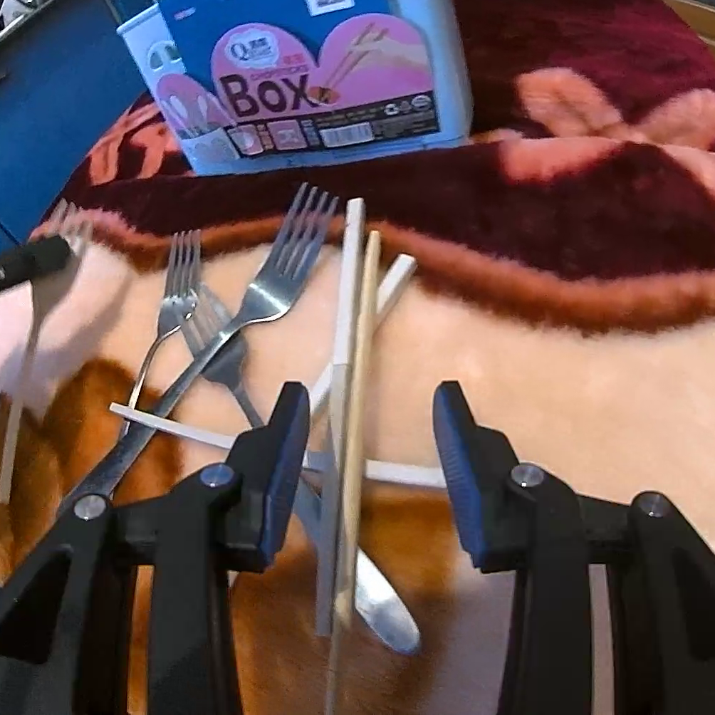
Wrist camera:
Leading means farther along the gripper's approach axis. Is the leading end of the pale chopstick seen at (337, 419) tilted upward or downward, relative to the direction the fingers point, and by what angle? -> Up by 34 deg.
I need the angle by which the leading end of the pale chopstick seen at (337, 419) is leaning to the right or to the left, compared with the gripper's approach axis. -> Right by 3 deg.
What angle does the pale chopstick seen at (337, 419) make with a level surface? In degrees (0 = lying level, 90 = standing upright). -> 5 deg.
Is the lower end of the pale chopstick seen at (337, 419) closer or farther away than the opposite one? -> Closer.
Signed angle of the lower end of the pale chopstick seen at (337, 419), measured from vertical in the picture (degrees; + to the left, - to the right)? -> 5
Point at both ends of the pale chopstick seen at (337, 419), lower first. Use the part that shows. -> (320, 636) and (358, 198)
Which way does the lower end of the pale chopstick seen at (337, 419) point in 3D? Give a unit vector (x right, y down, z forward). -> (-0.06, 0.85, -0.53)
